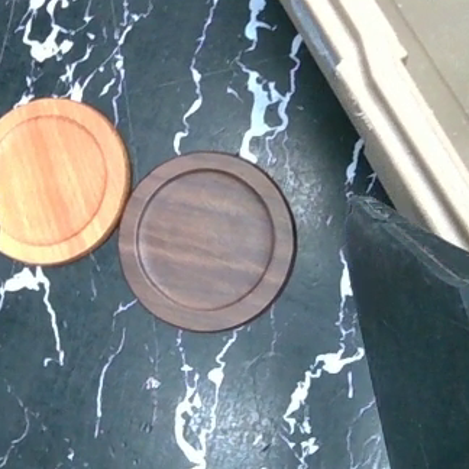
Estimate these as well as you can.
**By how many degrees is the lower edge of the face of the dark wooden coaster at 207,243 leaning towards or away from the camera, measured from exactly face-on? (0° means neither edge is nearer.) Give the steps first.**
Normal (right, down, forward): (-0.13, -0.05, -0.99)
Result: Towards by 2 degrees.

